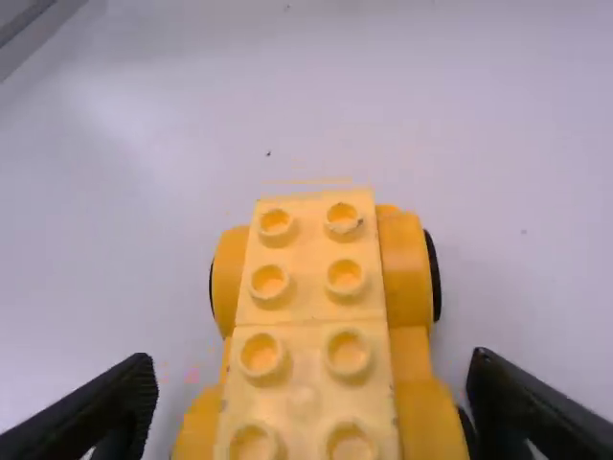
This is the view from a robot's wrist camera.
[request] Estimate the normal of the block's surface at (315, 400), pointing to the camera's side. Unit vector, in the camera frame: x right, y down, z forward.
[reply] (-0.16, -0.64, -0.75)
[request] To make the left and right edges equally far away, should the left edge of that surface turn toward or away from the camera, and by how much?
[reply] Turn it 9 degrees toward the camera.
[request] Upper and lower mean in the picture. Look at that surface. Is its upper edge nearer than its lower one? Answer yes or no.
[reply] No.
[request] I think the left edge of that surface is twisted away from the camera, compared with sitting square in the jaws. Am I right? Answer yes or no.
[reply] Yes.
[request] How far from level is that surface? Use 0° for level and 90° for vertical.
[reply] 2 degrees.
